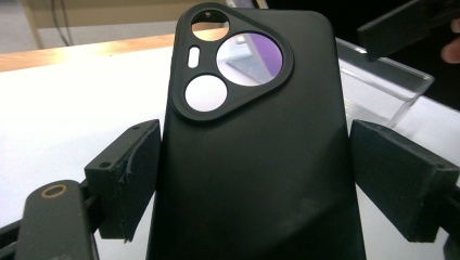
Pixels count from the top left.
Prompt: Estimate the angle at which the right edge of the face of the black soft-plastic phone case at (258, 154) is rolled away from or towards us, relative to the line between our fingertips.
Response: 0 degrees

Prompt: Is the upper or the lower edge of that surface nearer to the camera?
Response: The lower edge

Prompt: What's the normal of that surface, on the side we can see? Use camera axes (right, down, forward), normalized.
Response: [0.00, -0.31, -0.95]

